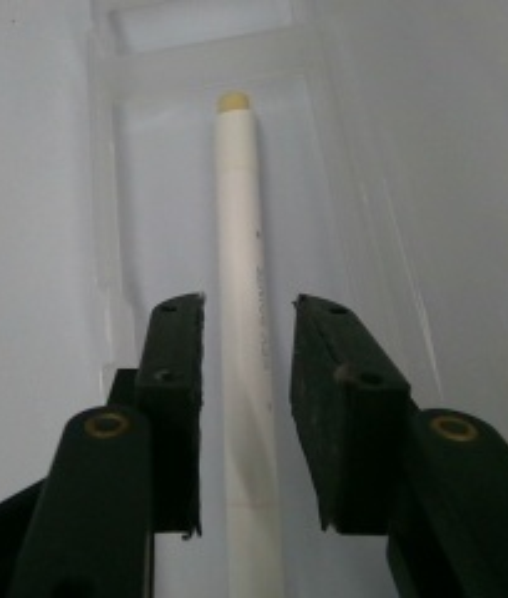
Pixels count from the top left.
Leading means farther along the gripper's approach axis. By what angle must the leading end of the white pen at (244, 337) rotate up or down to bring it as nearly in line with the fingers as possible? turn it down by 52°
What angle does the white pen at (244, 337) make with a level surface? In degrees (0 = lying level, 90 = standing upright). 2°
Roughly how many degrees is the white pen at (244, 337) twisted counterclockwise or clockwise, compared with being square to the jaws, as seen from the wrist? counterclockwise by 1°
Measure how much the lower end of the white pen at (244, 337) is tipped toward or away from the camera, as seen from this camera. toward by 19°
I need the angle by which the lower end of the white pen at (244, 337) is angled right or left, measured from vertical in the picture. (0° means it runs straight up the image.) right by 3°
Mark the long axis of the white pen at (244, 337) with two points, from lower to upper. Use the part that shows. (255, 596) and (232, 93)
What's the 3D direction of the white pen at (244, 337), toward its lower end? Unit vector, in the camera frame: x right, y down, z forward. (0.05, 0.94, -0.34)
